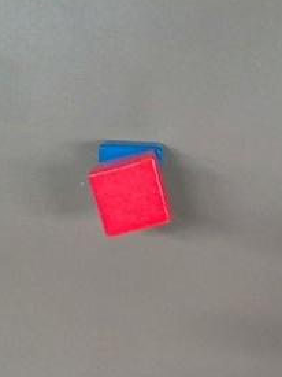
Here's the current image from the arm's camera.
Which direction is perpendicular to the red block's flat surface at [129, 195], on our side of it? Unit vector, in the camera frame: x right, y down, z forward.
[-0.04, 0.22, -0.98]
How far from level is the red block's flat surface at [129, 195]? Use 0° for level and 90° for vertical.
3 degrees
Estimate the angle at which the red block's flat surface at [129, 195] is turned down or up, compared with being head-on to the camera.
down by 13 degrees
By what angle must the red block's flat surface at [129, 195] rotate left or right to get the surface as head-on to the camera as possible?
turn it right by 4 degrees
